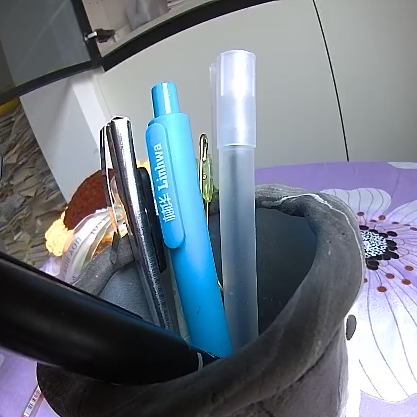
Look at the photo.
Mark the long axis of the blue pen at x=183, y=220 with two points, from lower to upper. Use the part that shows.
x=216, y=358 and x=158, y=83
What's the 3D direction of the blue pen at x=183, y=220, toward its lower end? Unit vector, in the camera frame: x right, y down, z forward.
x=0.21, y=0.98, z=-0.05
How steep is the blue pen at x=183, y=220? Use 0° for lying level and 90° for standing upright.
66°
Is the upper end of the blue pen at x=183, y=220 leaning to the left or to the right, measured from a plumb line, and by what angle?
To the right by 11°
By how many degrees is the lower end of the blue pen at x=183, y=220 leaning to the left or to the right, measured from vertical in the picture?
To the right by 12°
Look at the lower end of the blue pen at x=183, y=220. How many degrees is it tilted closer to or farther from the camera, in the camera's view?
Closer to the camera by 3°
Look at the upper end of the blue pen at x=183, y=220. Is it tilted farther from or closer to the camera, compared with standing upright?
Farther from the camera
